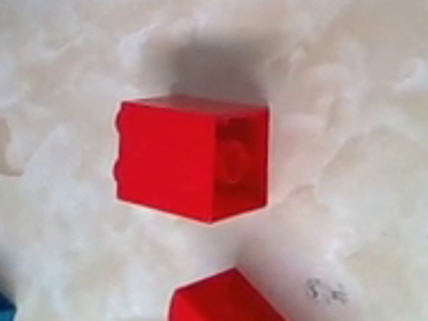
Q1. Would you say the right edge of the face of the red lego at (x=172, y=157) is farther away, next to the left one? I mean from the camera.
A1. No.

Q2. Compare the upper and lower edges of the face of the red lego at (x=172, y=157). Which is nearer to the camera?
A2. Upper.

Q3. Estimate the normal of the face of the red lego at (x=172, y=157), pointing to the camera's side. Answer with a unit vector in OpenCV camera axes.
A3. [-0.58, 0.14, -0.80]

